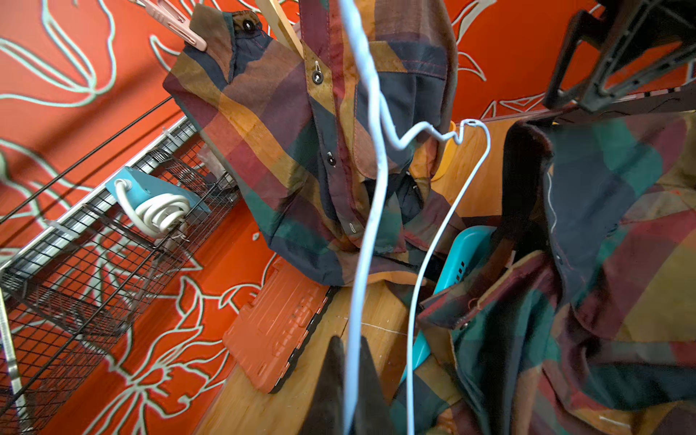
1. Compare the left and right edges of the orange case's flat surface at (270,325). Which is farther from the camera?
Left.
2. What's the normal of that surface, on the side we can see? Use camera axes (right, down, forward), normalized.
(-0.49, -0.62, -0.61)
